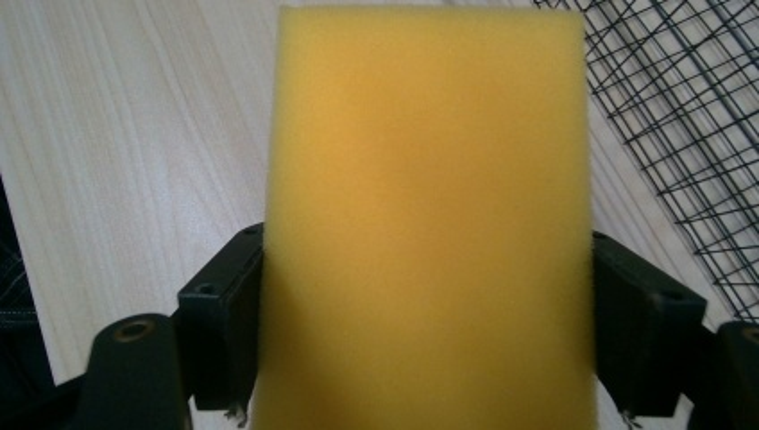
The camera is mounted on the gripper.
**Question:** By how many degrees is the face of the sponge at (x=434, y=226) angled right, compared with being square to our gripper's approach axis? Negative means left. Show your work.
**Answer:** Normal (right, down, forward): [0.01, -0.04, -1.00]
Fingers: [-0.01, -0.31, 0.95]
Result: 0

